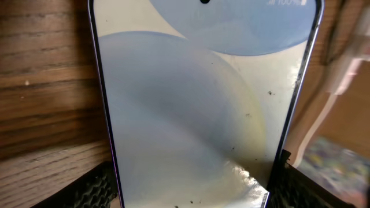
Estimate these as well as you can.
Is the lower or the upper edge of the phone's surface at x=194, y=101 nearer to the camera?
Upper.
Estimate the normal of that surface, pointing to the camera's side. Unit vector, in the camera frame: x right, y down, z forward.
x=0.01, y=0.37, z=-0.93
